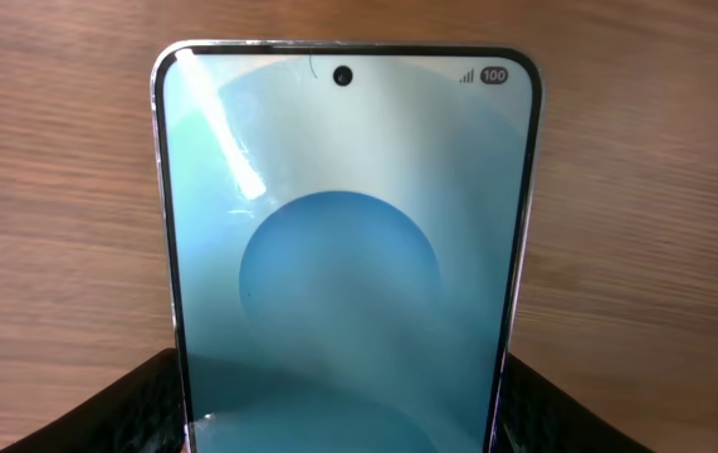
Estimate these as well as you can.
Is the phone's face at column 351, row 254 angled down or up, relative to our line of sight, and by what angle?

18 degrees down.

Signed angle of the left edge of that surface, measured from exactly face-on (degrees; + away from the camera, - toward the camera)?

-2

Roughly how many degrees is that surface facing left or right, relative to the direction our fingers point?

0 degrees.

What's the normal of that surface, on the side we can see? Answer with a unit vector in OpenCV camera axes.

x=0.05, y=0.24, z=-0.97

